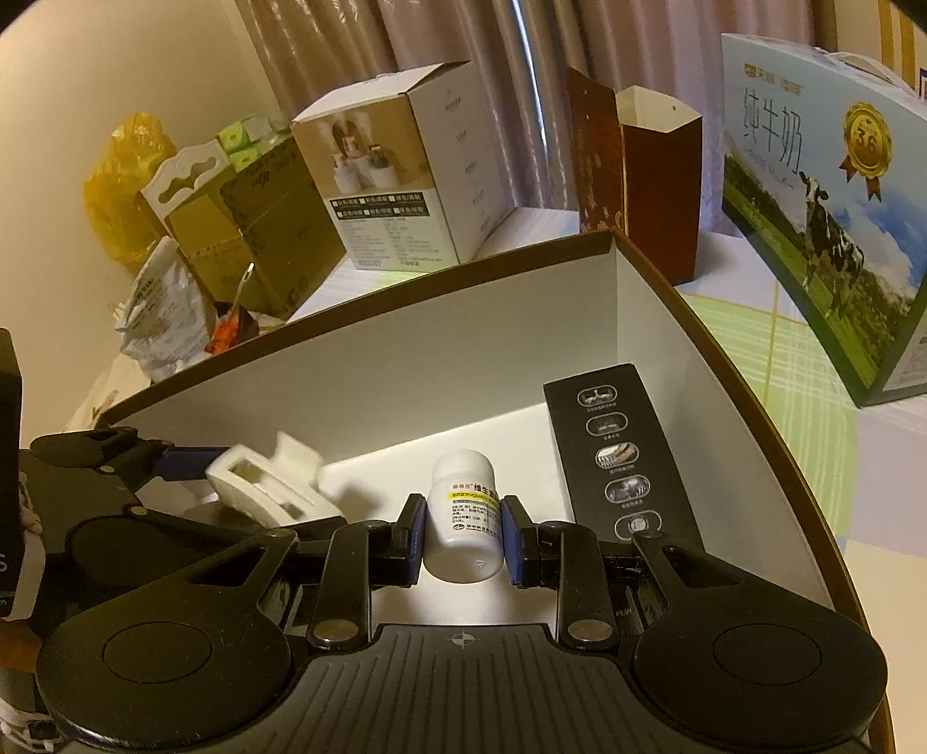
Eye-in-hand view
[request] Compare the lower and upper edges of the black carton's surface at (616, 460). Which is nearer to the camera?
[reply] The lower edge.
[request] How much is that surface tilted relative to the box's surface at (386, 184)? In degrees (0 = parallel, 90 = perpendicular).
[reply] 90 deg.
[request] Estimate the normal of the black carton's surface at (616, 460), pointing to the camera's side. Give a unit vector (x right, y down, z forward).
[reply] (-0.26, -0.64, -0.72)
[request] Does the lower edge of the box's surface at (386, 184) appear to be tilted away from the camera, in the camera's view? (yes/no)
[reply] Yes.
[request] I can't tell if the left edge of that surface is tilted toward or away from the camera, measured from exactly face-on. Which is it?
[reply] Away from the camera.
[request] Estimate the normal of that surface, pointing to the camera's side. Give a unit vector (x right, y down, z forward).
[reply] (-0.39, 0.75, -0.53)
